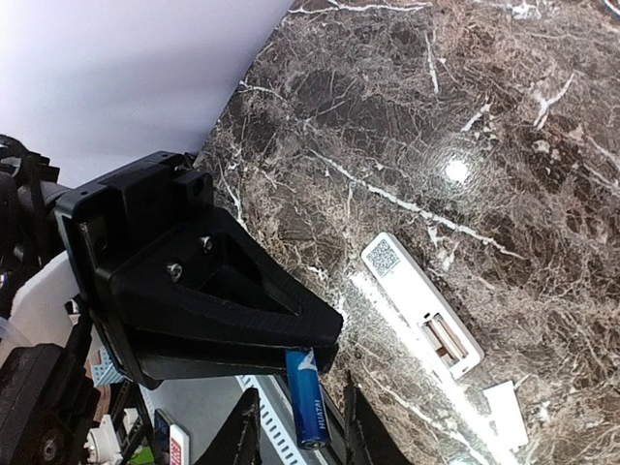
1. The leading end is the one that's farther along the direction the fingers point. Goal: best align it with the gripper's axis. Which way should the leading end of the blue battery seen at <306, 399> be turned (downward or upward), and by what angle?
turn it 22 deg downward
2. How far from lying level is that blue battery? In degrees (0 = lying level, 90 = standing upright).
16 deg
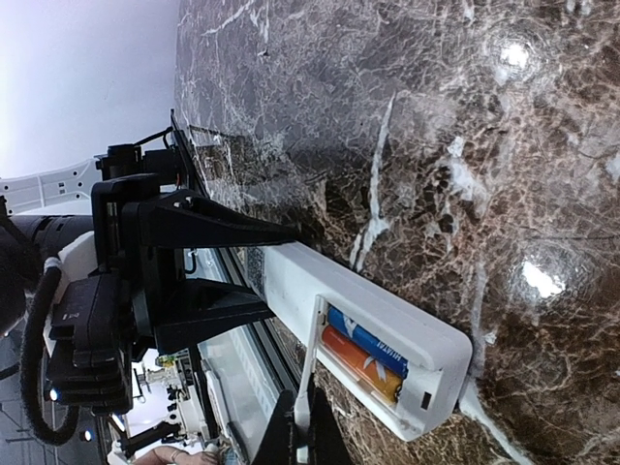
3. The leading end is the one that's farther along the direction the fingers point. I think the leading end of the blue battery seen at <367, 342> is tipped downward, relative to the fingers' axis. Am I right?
yes
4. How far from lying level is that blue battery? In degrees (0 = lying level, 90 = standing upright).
2 deg
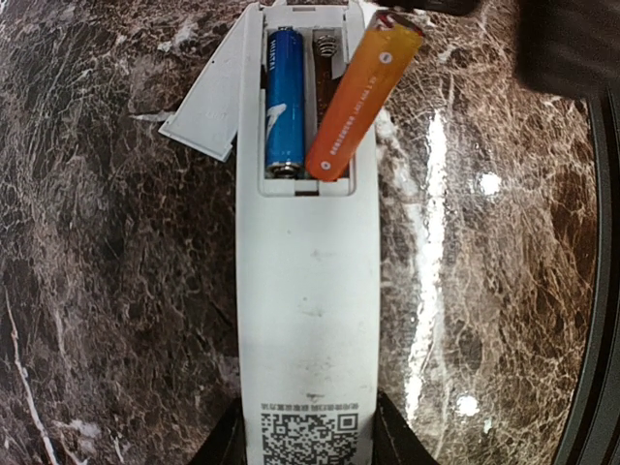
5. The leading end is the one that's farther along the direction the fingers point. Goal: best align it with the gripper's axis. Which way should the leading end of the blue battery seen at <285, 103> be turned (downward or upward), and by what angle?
turn it 61 deg downward
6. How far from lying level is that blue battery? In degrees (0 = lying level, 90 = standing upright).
1 deg
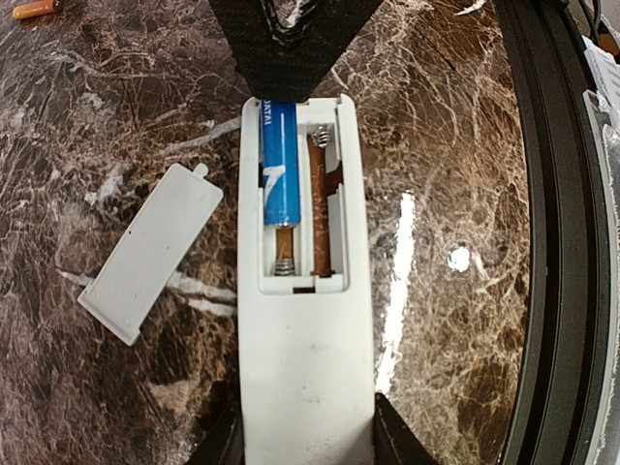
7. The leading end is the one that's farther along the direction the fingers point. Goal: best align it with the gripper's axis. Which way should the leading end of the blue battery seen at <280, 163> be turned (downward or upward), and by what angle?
turn it 67 deg downward
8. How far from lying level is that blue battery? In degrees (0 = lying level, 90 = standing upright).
15 deg
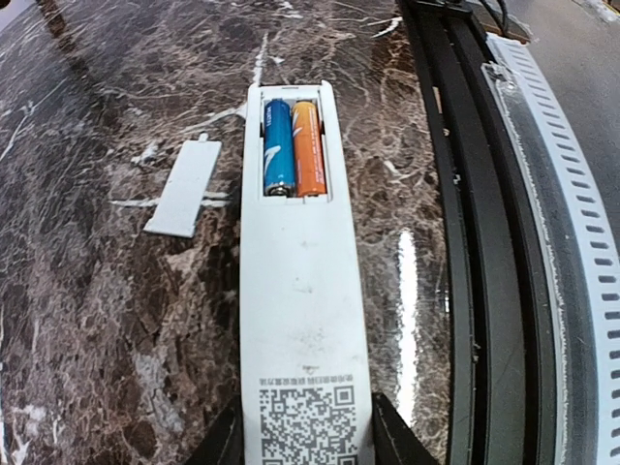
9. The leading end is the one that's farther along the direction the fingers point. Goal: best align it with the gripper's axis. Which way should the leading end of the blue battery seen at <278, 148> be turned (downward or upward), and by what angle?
turn it 41 deg downward
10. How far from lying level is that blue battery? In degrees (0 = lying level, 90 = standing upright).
2 deg
